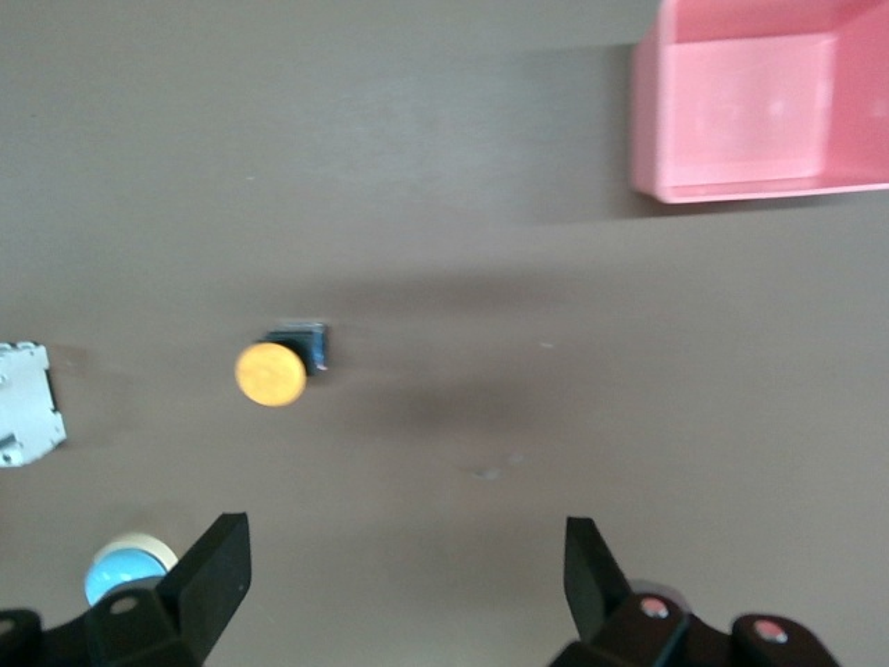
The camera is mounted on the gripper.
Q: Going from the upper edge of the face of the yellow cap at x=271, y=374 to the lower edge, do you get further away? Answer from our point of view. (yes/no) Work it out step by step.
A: Normal (right, down, forward): x=0.05, y=0.13, z=-0.99
Result: Yes.
